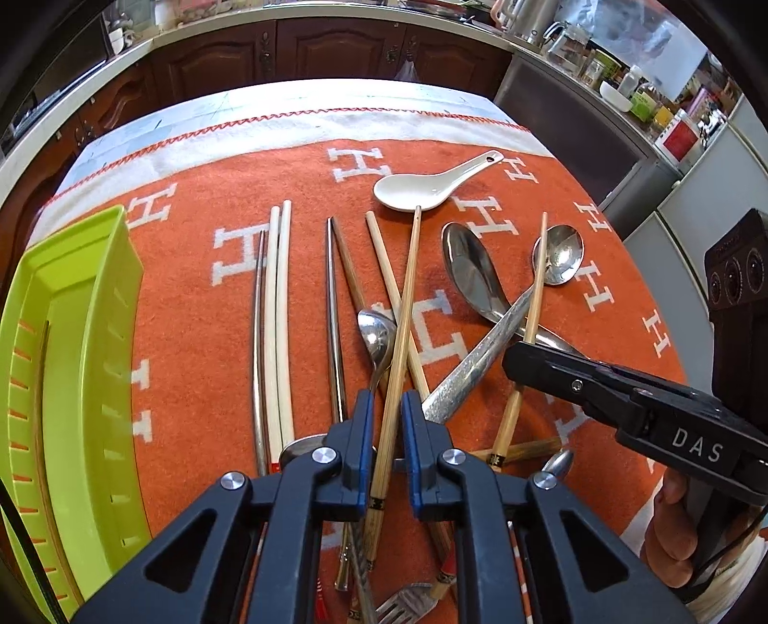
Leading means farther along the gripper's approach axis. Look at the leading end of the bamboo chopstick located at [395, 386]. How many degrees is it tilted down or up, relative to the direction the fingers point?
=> Up by 47°
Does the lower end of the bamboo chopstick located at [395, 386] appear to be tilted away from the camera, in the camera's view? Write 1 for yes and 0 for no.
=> 0
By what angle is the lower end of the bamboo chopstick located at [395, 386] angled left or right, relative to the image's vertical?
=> Left by 8°
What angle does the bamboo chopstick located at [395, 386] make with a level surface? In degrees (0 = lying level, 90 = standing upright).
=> 1°
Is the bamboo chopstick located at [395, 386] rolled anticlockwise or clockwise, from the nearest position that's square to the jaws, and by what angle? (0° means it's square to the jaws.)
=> Clockwise by 12°
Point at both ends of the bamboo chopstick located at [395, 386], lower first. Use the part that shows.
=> [366, 563] and [419, 206]
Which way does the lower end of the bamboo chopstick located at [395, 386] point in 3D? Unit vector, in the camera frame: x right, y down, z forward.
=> (-0.15, 0.85, -0.50)
